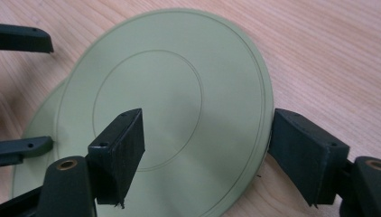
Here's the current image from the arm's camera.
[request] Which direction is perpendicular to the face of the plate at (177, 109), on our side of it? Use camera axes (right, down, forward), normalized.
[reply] (-0.27, -0.24, -0.93)
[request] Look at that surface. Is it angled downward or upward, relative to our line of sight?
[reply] Upward
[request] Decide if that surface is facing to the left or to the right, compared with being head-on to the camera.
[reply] To the left
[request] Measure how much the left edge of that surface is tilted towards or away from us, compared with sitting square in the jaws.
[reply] Away from us by 16 degrees
